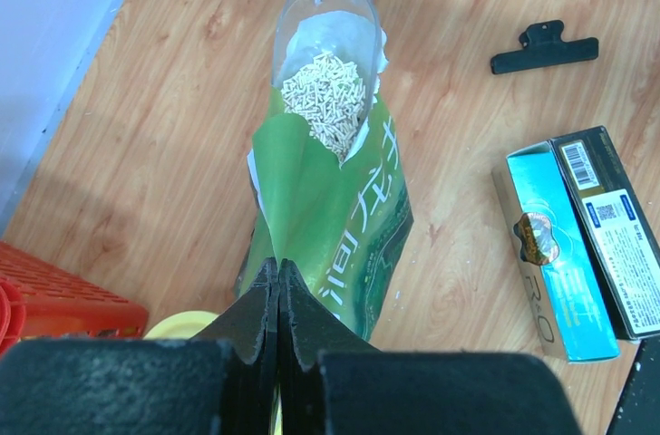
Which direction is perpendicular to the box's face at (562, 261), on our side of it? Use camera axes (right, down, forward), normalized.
(-0.11, -0.18, -0.98)

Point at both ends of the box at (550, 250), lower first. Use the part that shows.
(584, 361) and (519, 150)

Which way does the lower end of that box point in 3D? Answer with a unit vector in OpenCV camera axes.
(0.18, 0.96, -0.20)

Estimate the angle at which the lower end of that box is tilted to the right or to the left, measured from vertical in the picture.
to the right by 17°

